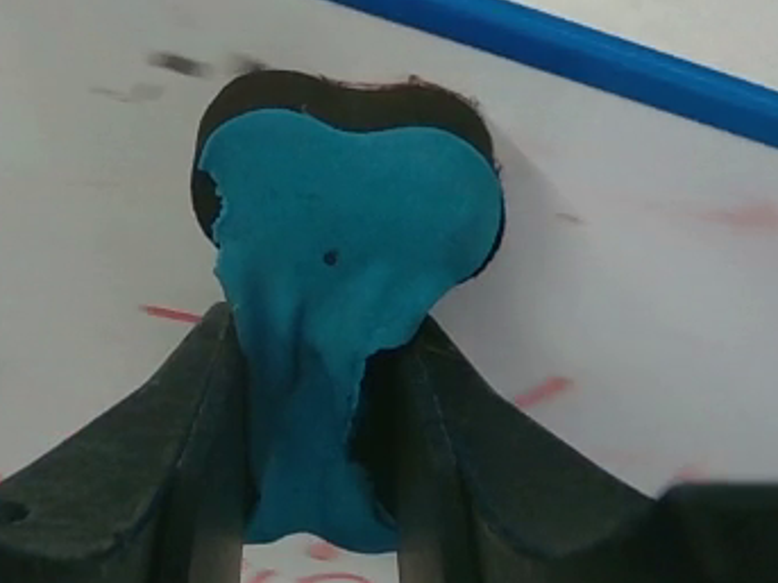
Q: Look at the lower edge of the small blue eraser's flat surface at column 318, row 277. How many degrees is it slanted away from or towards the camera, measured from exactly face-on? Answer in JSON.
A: {"direction": "away", "degrees": 22}
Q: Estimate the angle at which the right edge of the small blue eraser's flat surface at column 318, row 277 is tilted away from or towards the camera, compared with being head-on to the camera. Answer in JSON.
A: {"direction": "away", "degrees": 1}
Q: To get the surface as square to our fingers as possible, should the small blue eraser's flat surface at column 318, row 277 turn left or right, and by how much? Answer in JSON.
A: {"turn": "left", "degrees": 2}
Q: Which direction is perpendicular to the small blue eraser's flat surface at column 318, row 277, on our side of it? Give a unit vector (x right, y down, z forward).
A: (0.07, 0.39, -0.92)
